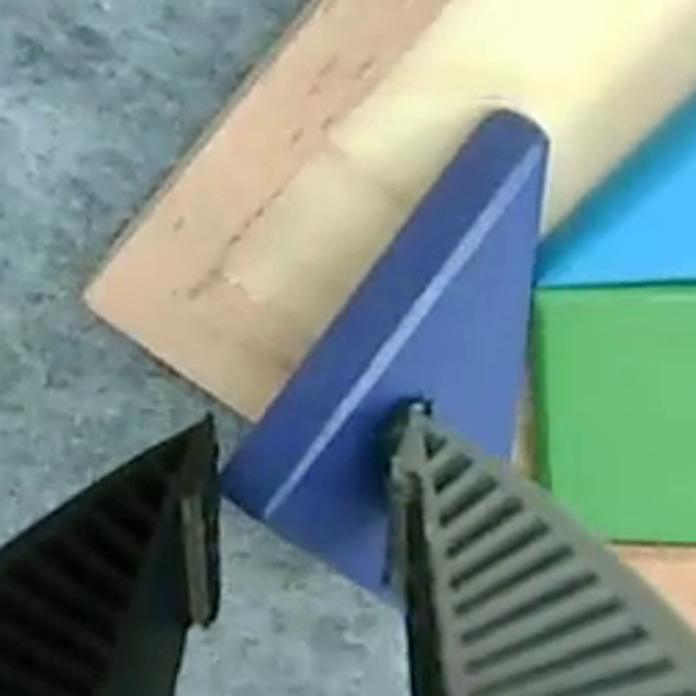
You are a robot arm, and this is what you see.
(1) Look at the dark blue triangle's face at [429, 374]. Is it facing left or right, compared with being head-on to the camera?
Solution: right
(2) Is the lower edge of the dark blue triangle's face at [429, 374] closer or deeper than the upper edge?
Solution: deeper
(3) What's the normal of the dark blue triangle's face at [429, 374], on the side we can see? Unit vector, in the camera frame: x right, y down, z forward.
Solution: (0.57, 0.45, -0.69)
